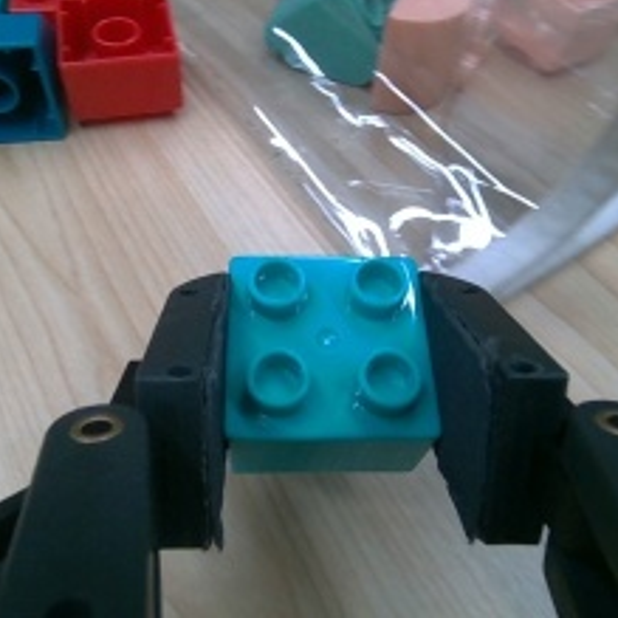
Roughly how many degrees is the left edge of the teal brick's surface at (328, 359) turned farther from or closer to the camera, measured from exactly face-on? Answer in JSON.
{"direction": "closer", "degrees": 8}

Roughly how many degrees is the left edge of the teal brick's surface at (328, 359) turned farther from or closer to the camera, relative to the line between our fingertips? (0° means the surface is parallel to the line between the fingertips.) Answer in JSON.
{"direction": "closer", "degrees": 2}

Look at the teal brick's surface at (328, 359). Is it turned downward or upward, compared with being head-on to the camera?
Up

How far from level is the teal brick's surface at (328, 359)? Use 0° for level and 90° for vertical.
4 degrees

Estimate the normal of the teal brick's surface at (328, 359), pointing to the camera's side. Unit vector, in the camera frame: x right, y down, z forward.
(0.09, -0.56, -0.82)

